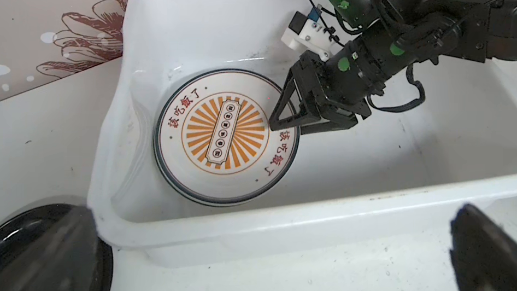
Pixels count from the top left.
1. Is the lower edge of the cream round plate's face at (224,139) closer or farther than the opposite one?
closer
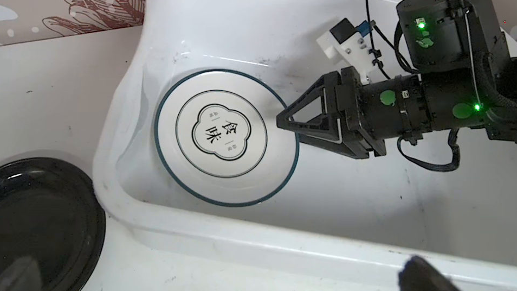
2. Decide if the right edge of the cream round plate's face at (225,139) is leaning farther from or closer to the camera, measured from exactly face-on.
farther from the camera
